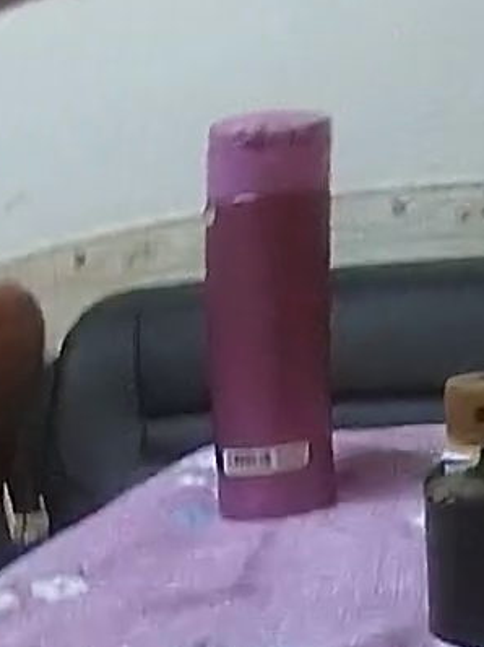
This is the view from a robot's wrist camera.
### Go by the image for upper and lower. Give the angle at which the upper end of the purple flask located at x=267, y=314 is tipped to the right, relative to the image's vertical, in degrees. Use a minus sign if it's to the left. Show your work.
Ends: upper x=274, y=112; lower x=272, y=519
Result: 0

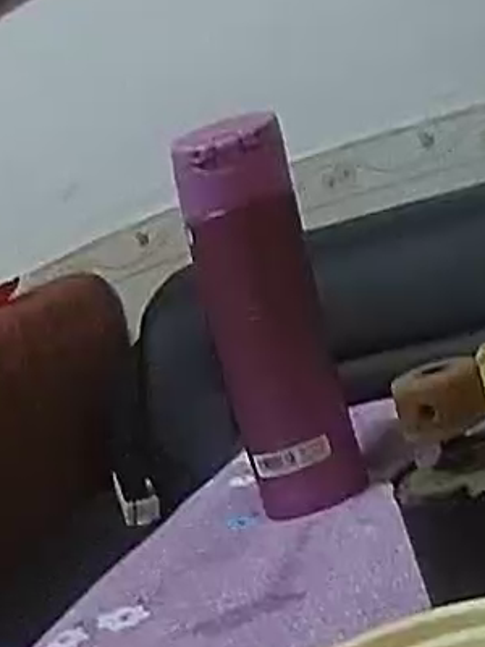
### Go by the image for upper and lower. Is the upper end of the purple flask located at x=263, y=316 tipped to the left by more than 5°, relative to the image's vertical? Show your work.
Ends: upper x=221, y=121; lower x=318, y=511
Result: yep

